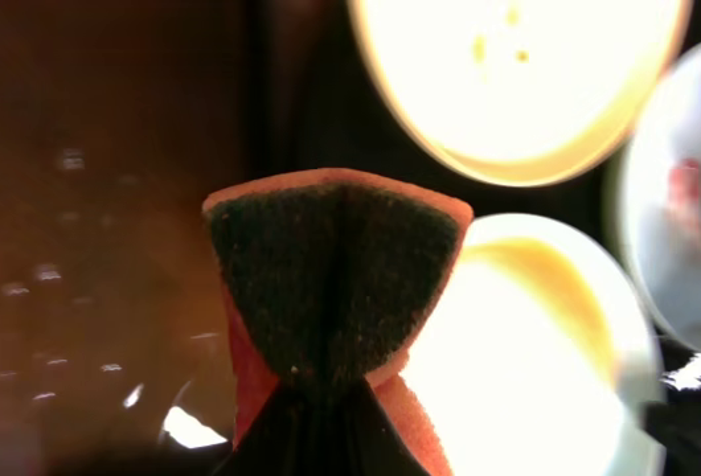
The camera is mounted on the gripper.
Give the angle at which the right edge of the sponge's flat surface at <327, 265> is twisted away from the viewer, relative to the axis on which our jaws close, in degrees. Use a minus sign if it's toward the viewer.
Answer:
5
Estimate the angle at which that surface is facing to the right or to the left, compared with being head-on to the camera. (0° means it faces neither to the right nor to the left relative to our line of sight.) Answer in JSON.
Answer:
{"direction": "right", "degrees": 6}
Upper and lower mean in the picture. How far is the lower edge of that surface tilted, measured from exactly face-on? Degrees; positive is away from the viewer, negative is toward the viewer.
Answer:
-2
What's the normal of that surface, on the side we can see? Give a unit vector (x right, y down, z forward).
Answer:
(0.15, -0.10, -0.98)
